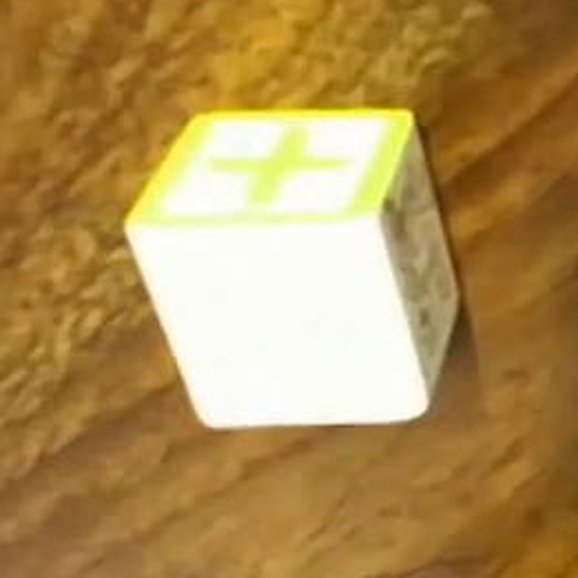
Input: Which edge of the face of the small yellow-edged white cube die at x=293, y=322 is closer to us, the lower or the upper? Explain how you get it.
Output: Normal (right, down, forward): x=-0.22, y=0.56, z=-0.80
Result: upper
